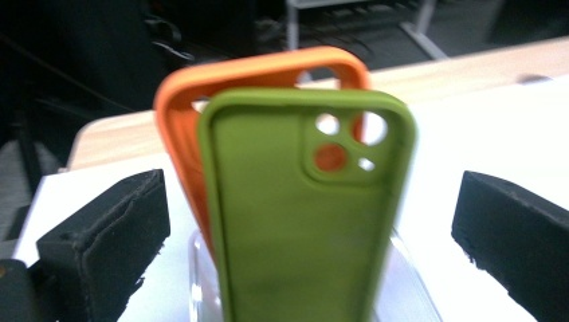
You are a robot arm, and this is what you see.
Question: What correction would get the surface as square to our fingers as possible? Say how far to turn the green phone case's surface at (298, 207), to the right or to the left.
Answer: Turn it 1° to the left.

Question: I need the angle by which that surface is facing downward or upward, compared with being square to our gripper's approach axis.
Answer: 8° downward.

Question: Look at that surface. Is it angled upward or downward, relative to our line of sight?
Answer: Downward.

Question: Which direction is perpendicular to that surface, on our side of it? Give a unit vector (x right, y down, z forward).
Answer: [0.02, 0.42, -0.91]

